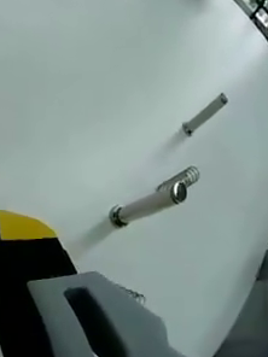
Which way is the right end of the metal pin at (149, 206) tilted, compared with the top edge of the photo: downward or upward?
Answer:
upward
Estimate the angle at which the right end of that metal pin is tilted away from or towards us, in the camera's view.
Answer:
towards us by 46 degrees
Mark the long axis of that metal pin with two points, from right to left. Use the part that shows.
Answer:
(187, 189) and (109, 220)
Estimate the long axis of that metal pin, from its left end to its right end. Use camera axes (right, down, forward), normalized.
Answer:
[0.63, -0.31, -0.71]
